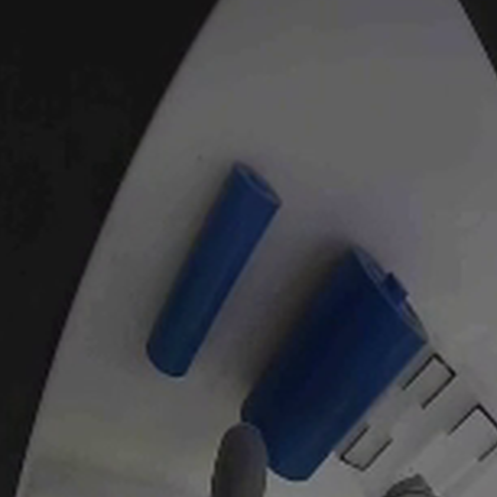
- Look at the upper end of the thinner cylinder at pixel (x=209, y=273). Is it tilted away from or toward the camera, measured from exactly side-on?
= toward the camera
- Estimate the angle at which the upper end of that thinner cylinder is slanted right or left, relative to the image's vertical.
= 28° right
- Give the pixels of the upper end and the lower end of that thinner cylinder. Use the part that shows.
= (x=263, y=179) and (x=159, y=370)
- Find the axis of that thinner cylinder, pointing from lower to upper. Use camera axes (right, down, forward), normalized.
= [0.56, -0.78, -0.28]
